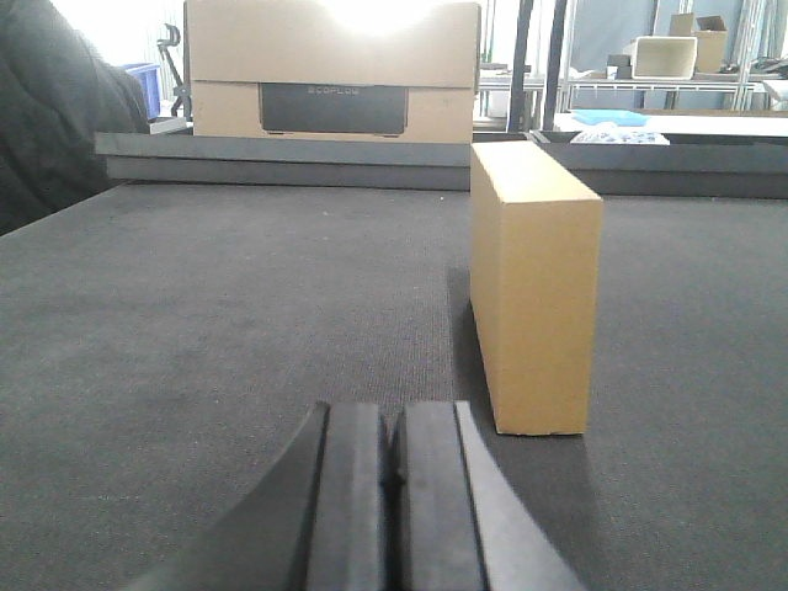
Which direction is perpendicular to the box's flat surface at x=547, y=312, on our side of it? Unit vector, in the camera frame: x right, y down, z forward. (-0.05, 0.33, -0.94)
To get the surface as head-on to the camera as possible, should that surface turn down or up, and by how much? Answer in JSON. {"turn": "up", "degrees": 21}
